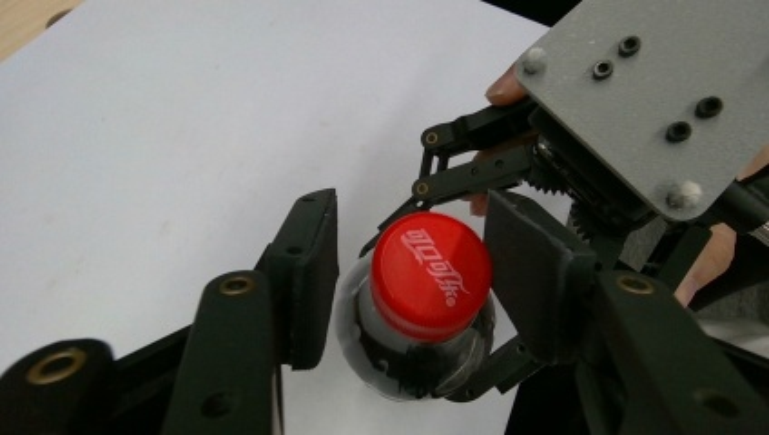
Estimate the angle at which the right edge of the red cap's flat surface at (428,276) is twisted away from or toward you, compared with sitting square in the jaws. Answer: 4 degrees away from me
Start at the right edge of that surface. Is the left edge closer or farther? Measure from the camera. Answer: closer
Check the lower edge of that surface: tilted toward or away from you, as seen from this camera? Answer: toward me
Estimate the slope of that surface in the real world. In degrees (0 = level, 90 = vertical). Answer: 4 degrees
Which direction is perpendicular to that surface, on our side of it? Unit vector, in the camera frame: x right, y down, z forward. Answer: [0.07, -0.45, -0.89]
